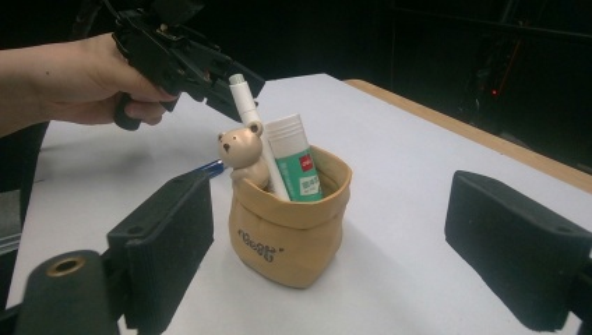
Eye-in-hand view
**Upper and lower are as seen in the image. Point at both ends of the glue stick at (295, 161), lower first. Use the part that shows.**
(309, 202) and (280, 119)

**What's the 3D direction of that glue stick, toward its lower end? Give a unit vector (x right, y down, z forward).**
[0.33, 0.92, 0.21]

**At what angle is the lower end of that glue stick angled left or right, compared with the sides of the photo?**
20 degrees right

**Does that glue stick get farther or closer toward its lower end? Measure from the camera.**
farther

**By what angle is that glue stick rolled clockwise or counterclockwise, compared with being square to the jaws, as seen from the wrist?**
20 degrees counterclockwise

